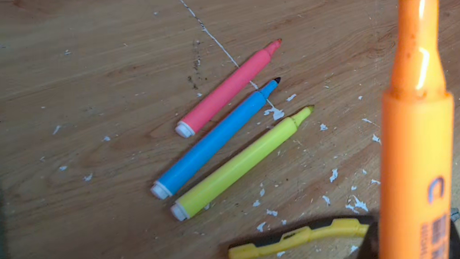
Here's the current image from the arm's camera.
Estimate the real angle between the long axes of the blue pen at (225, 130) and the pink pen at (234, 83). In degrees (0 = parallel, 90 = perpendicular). 3°.
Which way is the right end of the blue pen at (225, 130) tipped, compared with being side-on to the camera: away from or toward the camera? Away.
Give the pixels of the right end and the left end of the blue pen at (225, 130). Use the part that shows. (280, 78) and (155, 196)
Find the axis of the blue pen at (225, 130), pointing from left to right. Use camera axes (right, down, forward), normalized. [0.67, -0.68, 0.31]
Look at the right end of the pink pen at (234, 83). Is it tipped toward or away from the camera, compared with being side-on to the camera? Away.
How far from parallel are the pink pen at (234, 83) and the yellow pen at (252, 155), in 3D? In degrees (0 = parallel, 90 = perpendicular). 15°.
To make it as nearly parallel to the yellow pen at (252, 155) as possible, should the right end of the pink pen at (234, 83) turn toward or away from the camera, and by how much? Turn it 8° toward the camera.
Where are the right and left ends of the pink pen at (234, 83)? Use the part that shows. (281, 39) and (179, 134)
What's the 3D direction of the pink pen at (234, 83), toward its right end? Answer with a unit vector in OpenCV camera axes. [0.63, -0.71, 0.32]
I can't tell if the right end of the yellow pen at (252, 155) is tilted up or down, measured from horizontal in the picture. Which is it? Up.
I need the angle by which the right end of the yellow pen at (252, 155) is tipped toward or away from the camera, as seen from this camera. 12° away.
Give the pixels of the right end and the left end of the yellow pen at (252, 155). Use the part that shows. (313, 106) and (175, 216)
